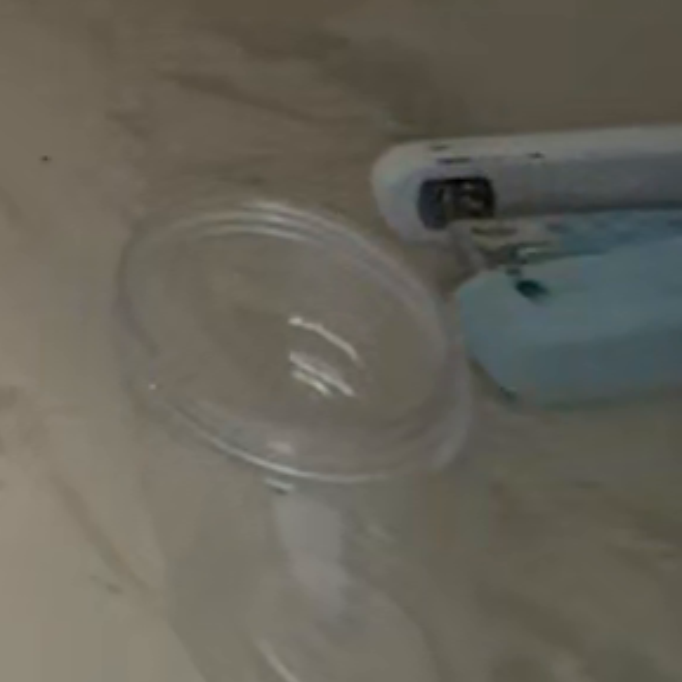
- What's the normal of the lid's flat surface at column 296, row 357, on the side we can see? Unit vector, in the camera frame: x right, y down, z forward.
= [-0.04, -0.51, -0.86]
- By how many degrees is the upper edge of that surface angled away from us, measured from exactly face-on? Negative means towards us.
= 30
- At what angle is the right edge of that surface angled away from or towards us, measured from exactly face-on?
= 4 deg towards
